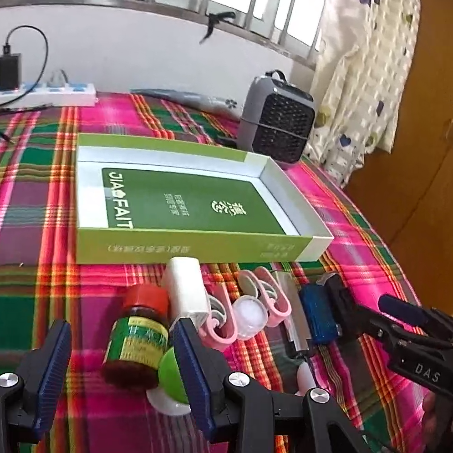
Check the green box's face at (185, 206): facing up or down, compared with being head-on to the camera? Up.
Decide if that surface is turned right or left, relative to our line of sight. Right.
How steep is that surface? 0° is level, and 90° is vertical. 1 degree.
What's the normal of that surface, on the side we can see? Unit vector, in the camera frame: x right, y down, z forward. x=0.39, y=-0.72, z=-0.58
